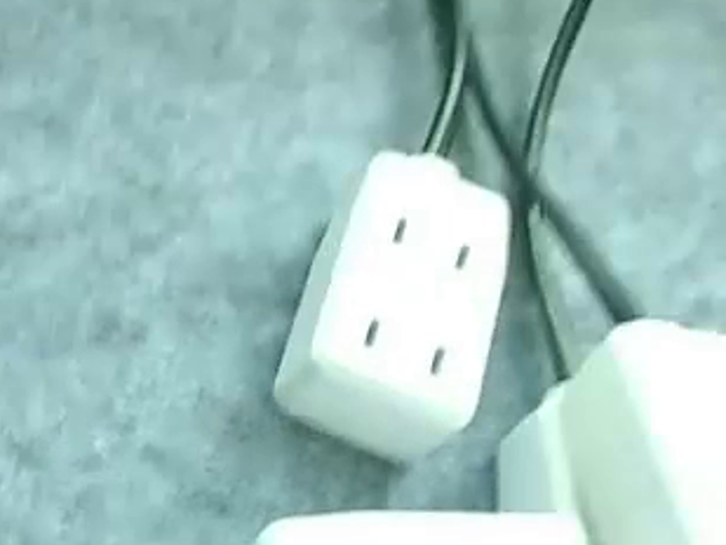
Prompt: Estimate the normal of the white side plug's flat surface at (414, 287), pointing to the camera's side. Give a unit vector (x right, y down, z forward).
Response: [0.43, -0.47, -0.77]

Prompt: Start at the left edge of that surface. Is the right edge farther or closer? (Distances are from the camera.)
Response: farther

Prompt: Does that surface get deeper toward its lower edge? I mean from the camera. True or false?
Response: false

